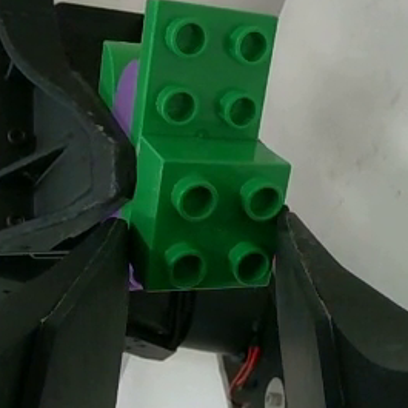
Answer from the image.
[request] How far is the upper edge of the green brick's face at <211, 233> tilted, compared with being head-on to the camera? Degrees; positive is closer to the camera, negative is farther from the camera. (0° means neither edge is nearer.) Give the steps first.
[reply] Normal (right, down, forward): x=0.26, y=0.32, z=-0.91
Result: 22
